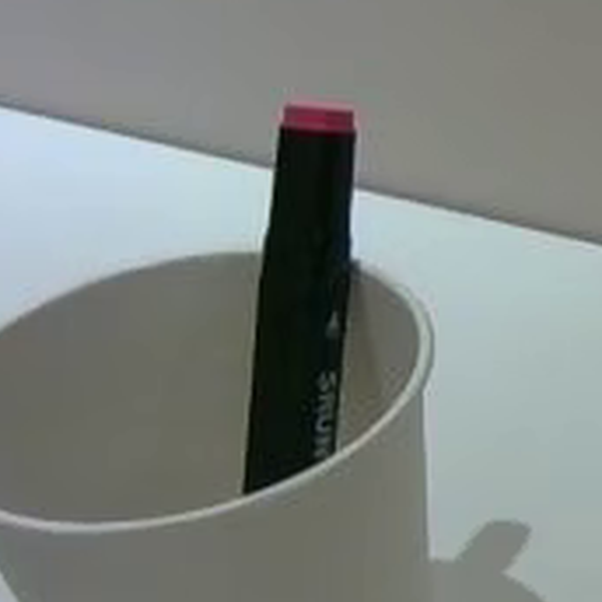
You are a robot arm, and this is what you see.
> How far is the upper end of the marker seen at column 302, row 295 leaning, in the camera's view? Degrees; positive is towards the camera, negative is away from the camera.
6
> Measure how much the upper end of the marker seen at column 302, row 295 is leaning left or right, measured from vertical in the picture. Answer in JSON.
{"direction": "right", "degrees": 5}
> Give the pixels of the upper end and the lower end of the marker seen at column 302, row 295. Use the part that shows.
column 319, row 105 and column 285, row 491
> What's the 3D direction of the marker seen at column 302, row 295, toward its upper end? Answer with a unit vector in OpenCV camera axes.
x=0.06, y=-0.99, z=-0.11
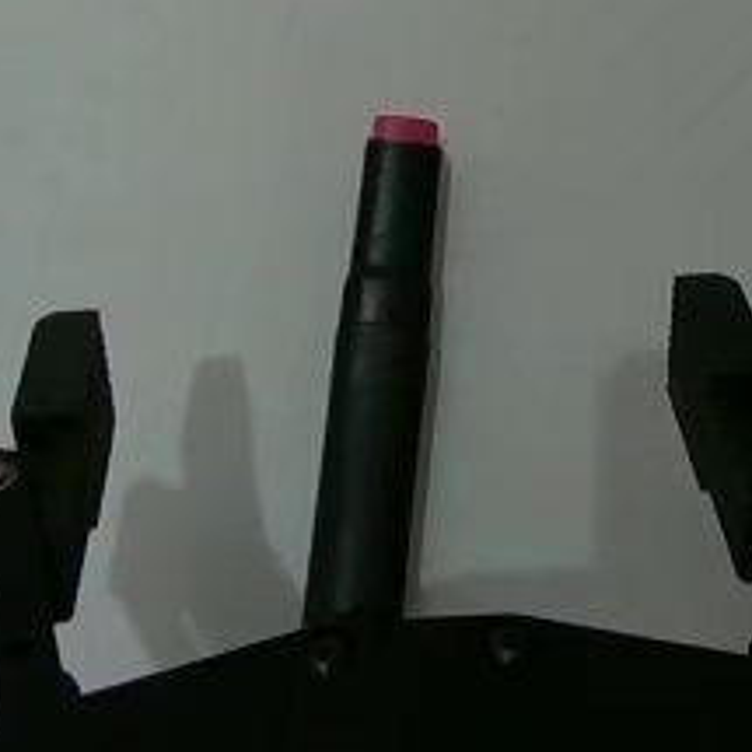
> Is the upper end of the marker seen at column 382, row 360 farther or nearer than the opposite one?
farther
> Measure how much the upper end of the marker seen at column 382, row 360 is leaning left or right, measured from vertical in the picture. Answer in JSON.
{"direction": "right", "degrees": 6}
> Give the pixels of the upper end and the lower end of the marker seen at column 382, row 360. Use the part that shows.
column 407, row 114 and column 355, row 630
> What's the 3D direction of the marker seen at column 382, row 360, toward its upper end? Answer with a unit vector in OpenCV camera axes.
x=0.11, y=-0.99, z=0.13
